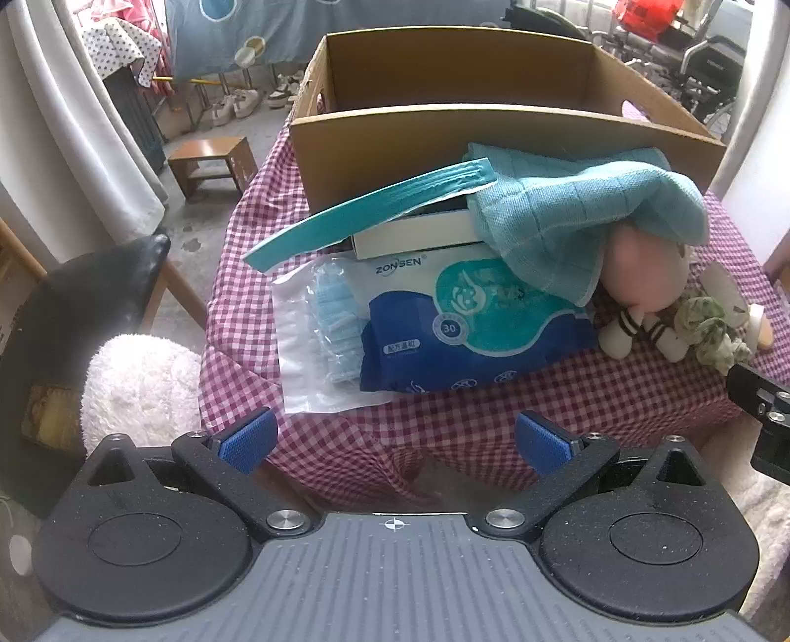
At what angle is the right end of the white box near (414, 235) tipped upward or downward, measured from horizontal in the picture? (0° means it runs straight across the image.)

10 degrees up

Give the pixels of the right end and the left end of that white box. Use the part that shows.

(475, 224) and (354, 246)

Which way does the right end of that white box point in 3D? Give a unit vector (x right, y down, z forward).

(0.98, -0.19, -0.03)

